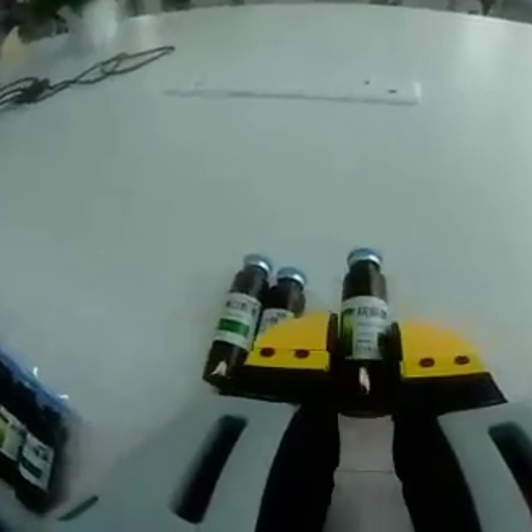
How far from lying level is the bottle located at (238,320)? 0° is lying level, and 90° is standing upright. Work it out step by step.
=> Ends: lower (217,384); upper (261,256)
Axis, upper to lower (right, down, forward): [-0.29, 0.78, -0.56]
Up: [-0.17, -0.61, -0.77]
Result: 1 degree.
